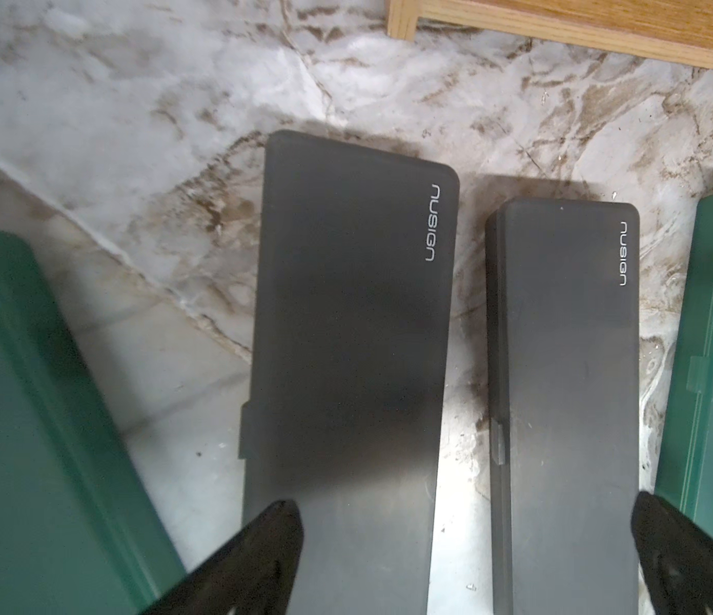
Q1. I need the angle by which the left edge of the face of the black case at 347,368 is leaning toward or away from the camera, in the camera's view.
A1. Away by 2°

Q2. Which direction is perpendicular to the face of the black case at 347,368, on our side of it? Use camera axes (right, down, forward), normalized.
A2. [-0.01, 0.02, -1.00]

